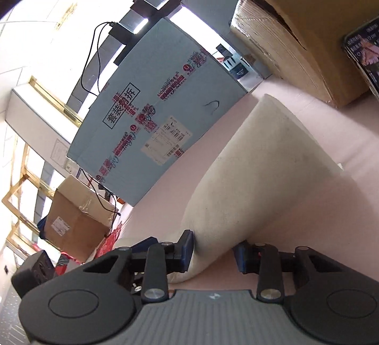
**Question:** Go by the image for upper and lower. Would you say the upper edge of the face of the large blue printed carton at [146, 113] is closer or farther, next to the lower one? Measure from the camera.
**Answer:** Closer

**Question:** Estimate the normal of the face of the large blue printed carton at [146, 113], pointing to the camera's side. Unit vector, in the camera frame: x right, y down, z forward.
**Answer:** (-0.06, 0.48, -0.88)

